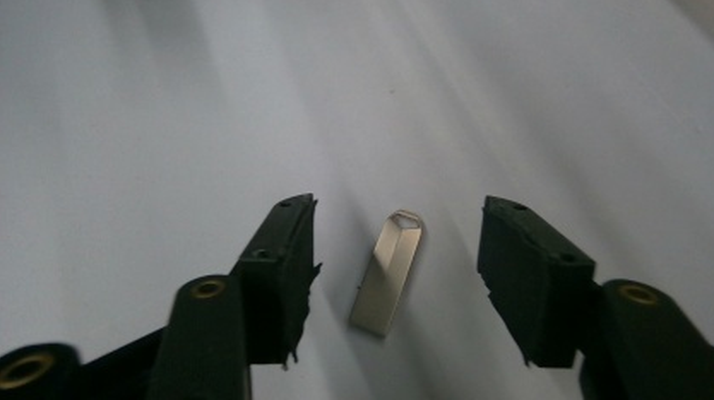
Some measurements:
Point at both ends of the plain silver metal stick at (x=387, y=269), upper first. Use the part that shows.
(x=408, y=211) and (x=365, y=331)
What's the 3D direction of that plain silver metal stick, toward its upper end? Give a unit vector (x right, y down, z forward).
[0.37, -0.86, 0.35]
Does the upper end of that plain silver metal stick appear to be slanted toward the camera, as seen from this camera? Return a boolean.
False
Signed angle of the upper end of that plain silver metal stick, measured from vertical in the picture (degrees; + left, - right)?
-20
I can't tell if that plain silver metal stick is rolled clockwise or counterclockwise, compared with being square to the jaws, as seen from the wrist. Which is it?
Clockwise.
